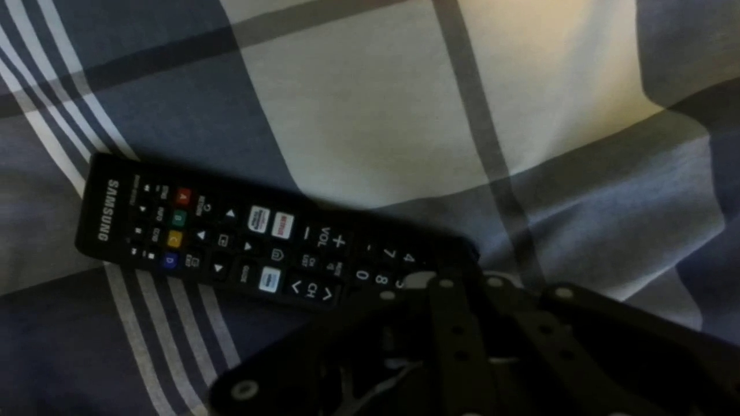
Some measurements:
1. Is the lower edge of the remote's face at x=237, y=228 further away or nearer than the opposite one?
Further away.
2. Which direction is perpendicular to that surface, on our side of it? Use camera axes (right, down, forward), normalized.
x=0.02, y=0.11, z=-0.99
